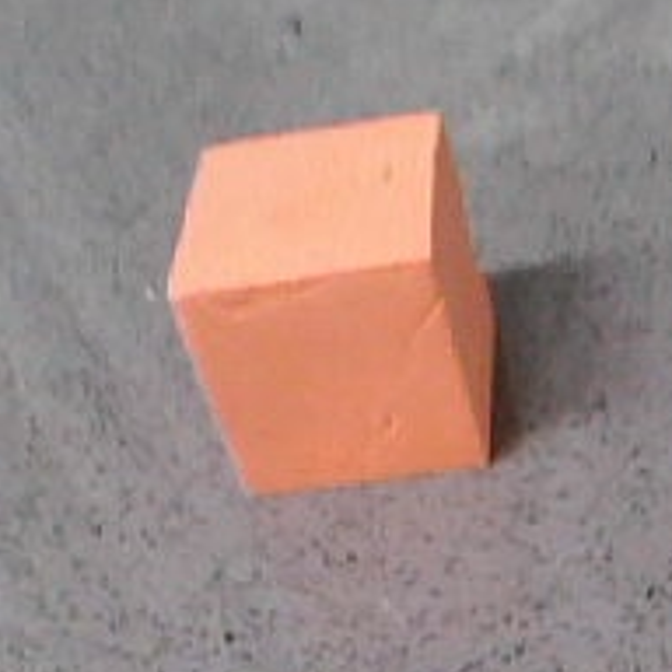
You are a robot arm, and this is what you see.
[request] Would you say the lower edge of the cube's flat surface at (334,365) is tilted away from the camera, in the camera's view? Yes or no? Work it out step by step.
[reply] Normal (right, down, forward): [-0.08, 0.72, -0.69]
Result: yes
